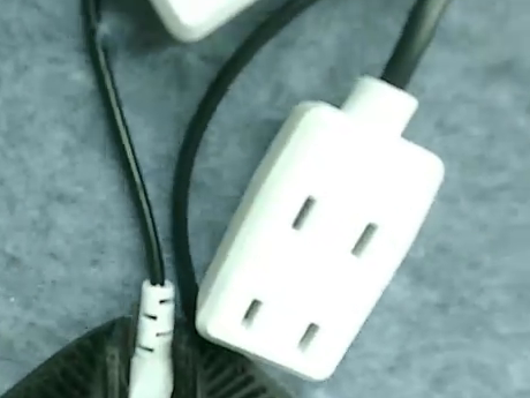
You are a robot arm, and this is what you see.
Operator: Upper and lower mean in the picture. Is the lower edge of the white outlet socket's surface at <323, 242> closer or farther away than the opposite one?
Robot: Farther away
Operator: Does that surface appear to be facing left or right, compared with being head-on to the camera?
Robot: Right
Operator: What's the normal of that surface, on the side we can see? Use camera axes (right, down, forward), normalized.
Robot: x=0.15, y=0.23, z=-0.96
